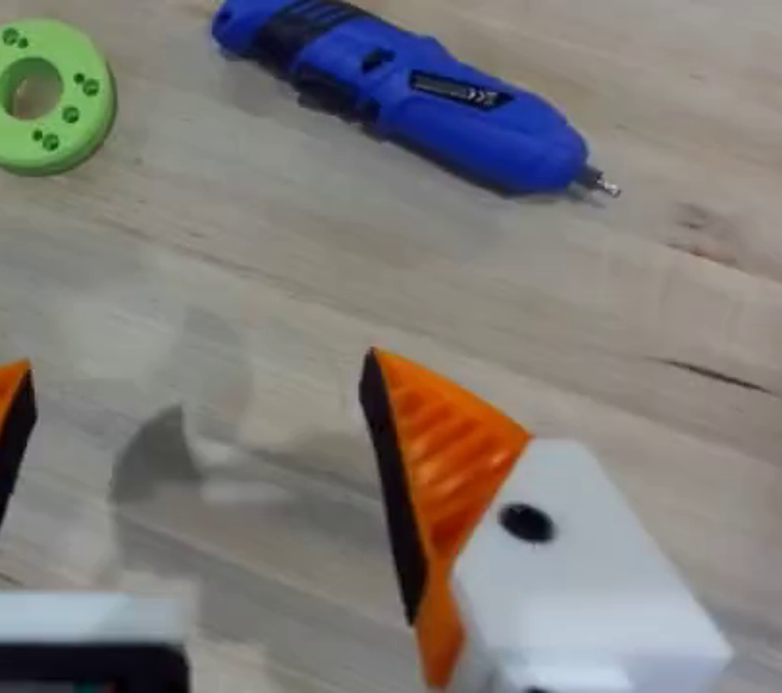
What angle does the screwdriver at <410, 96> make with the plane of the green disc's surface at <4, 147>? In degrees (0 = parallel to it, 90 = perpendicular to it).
3 deg.

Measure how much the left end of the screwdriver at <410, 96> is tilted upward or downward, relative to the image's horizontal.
23 deg upward.

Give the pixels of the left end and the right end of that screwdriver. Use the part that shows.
<215, 13> and <622, 188>

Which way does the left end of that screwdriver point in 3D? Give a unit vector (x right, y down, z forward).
(-0.88, -0.46, -0.08)

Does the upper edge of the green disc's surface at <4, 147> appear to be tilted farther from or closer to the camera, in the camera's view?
Farther from the camera.

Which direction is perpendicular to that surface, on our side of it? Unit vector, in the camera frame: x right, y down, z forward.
(0.21, -0.11, -0.97)

